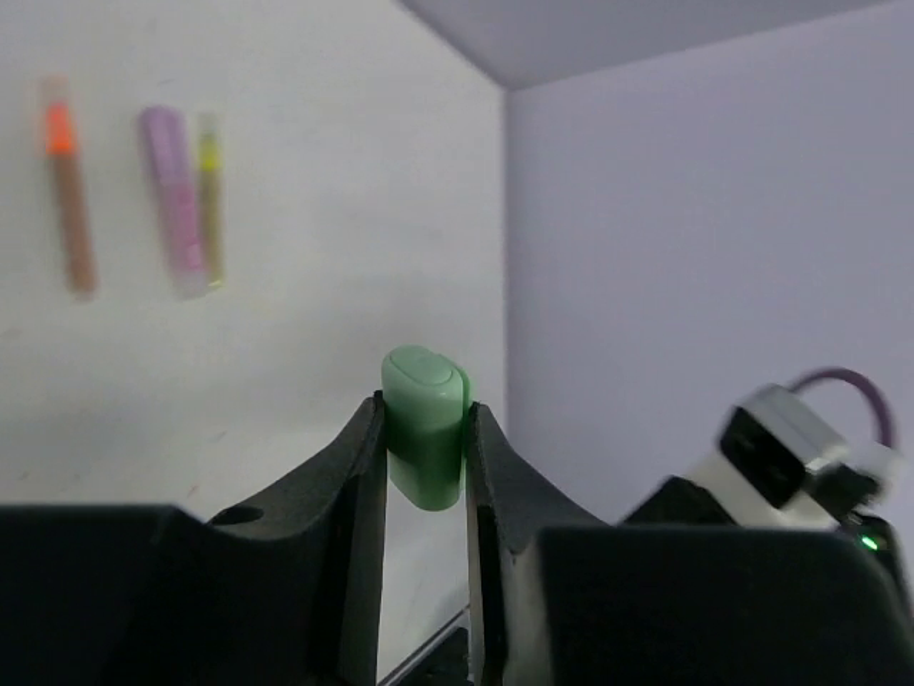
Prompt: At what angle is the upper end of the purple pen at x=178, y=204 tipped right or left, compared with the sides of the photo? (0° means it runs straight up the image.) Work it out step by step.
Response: Ends: upper x=162, y=106; lower x=192, y=295
Result: 9 degrees left

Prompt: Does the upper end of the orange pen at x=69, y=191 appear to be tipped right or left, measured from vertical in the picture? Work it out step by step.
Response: Ends: upper x=50, y=76; lower x=84, y=295
Result: left

